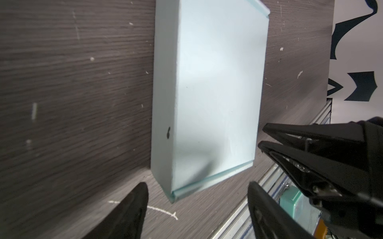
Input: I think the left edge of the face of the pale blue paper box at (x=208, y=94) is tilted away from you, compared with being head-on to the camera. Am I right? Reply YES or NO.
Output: NO
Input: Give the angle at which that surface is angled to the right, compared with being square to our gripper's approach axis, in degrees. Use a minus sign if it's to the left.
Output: 37
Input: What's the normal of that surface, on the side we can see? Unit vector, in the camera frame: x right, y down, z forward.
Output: [0.56, 0.14, -0.81]
